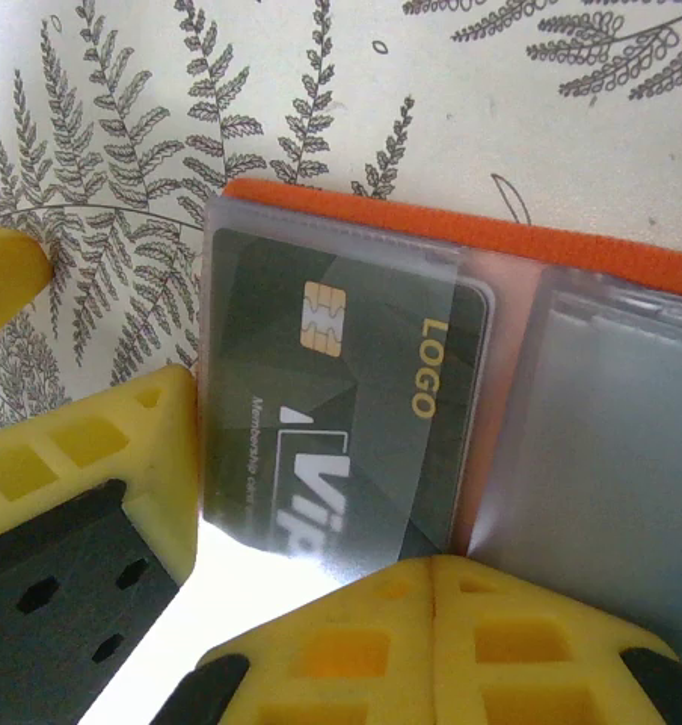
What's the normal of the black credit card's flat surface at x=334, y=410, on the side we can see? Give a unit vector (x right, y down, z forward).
[-0.59, 0.22, -0.78]

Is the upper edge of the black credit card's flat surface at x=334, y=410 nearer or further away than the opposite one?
nearer

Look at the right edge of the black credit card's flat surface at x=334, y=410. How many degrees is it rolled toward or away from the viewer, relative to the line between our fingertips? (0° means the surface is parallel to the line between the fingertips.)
toward by 28°

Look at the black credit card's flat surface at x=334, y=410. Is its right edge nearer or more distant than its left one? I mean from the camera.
nearer

